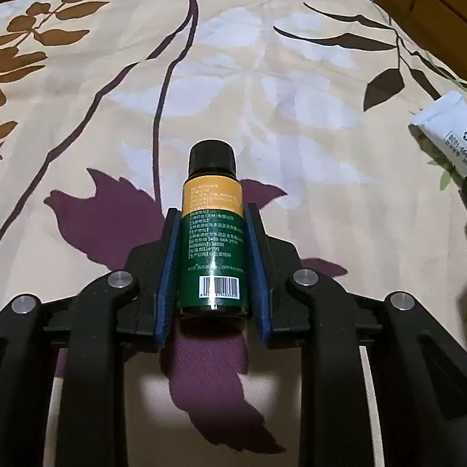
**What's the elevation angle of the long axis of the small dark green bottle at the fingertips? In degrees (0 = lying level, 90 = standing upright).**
3 degrees.

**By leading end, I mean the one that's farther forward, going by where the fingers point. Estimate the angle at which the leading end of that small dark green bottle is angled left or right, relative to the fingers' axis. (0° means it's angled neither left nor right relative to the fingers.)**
0 degrees.

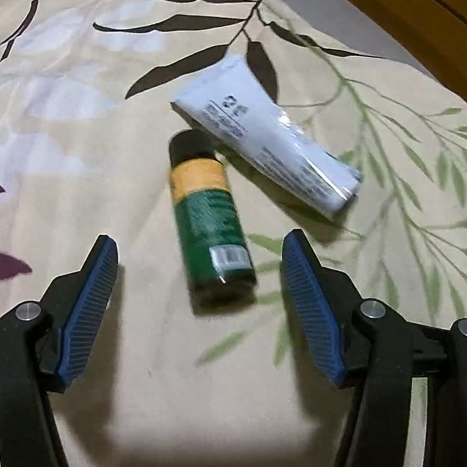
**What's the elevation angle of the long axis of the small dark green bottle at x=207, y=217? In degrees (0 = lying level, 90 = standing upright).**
4 degrees.

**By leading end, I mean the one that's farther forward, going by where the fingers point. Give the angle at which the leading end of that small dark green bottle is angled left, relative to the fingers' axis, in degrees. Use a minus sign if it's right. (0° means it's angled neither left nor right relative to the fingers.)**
14

